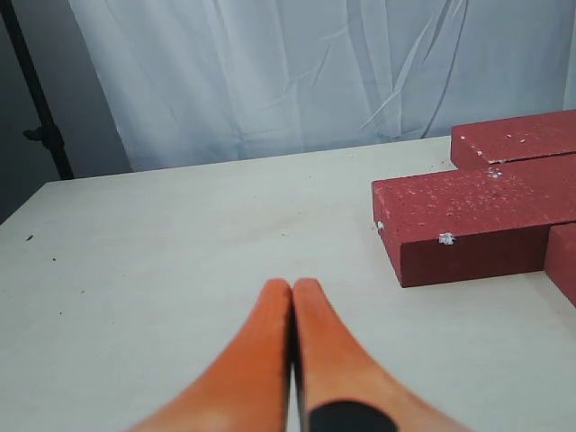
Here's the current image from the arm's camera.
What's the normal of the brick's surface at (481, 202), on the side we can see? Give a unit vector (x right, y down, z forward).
[-0.13, -0.85, -0.51]

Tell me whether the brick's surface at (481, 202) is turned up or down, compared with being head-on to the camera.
up

